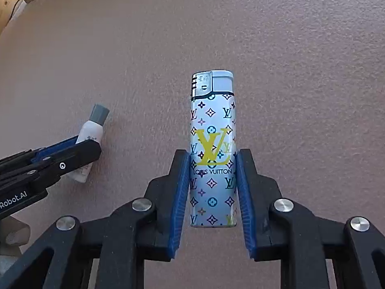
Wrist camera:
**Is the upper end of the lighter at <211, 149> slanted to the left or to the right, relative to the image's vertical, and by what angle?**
0 degrees

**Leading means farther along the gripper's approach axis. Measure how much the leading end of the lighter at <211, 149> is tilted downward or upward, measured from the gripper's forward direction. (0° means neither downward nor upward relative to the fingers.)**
up by 46 degrees

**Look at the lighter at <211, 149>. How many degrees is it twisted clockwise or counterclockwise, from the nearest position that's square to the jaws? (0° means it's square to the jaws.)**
0 degrees

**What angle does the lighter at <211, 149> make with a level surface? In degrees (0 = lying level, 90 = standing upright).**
1 degree

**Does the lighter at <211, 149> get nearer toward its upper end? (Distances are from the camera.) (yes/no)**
no

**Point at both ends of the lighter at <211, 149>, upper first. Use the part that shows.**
<211, 70> and <211, 227>

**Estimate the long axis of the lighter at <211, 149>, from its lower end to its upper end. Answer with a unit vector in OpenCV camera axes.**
x=0.03, y=-0.96, z=0.29

